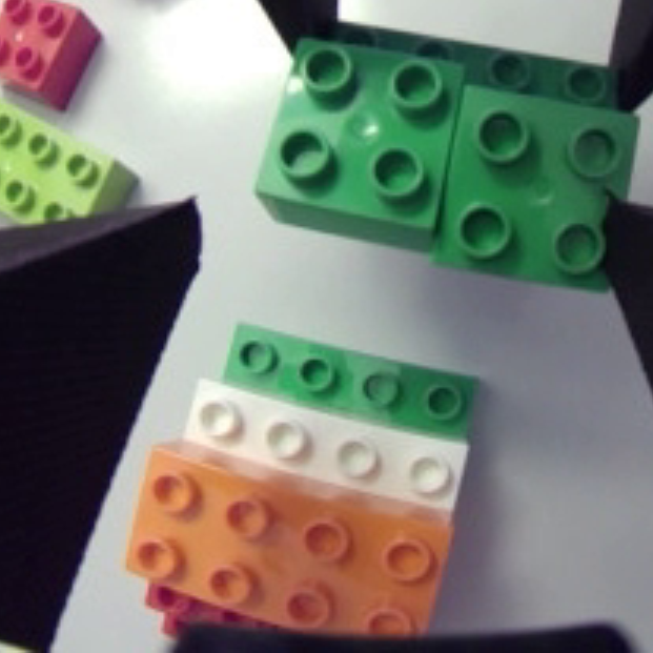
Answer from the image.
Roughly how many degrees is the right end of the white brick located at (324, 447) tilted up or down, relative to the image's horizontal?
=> Down by 14 degrees
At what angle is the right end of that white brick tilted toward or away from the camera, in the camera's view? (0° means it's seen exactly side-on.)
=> Toward the camera by 7 degrees
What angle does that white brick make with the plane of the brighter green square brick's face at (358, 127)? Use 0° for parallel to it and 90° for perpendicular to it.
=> 1 degree
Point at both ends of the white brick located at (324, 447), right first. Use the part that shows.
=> (461, 475) and (190, 408)
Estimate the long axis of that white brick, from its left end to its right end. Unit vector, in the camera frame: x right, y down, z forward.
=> (0.96, 0.23, -0.16)
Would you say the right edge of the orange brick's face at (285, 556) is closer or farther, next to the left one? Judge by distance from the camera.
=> Closer
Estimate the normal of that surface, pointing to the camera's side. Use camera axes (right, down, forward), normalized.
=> (-0.14, -0.09, -0.99)
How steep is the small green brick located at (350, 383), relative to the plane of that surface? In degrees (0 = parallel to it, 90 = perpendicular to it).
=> 0 degrees
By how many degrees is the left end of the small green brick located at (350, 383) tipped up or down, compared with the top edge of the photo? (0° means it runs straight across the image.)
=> Up by 14 degrees
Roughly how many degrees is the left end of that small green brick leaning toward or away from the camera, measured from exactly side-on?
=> Away from the camera by 7 degrees
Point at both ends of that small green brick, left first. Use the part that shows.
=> (230, 350) and (471, 410)
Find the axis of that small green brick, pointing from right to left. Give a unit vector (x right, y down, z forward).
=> (-0.96, -0.24, 0.16)
